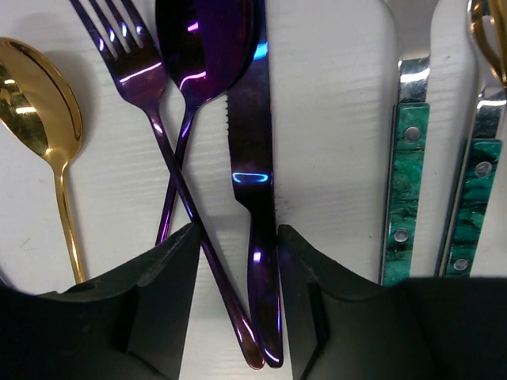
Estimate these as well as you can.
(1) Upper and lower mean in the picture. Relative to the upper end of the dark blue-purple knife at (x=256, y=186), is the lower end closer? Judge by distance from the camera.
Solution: no
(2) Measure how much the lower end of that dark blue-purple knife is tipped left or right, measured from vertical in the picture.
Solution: 3° right
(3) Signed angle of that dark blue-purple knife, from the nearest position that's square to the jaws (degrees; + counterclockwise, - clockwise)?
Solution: 4
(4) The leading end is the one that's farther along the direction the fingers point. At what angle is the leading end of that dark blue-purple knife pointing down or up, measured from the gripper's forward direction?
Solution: 57° up
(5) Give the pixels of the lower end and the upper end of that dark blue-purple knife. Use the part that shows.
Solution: (x=266, y=367) and (x=246, y=1)
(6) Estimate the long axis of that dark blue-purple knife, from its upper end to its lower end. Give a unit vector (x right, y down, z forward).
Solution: x=0.06, y=0.96, z=0.28
